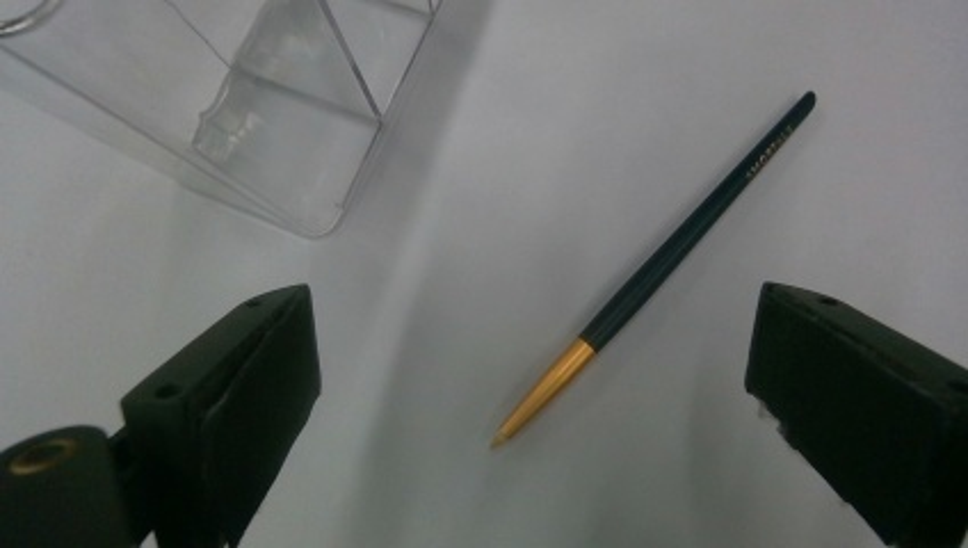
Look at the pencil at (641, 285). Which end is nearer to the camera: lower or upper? the lower end
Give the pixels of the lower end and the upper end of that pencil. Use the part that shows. (492, 447) and (815, 95)
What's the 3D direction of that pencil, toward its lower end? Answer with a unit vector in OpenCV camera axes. (-0.70, 0.70, -0.14)
